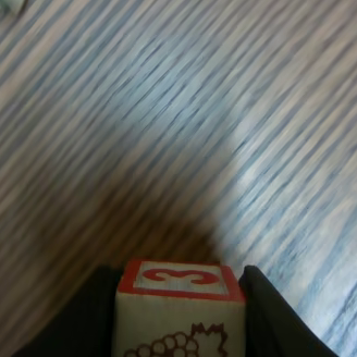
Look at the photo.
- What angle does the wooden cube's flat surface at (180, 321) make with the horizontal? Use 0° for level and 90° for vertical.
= 4°
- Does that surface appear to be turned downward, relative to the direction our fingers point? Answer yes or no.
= no
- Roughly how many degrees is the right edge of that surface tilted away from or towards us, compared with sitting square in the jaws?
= towards by 3°
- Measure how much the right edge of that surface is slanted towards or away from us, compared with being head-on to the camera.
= towards by 1°
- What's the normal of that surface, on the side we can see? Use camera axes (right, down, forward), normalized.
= x=-0.02, y=0.07, z=-1.00
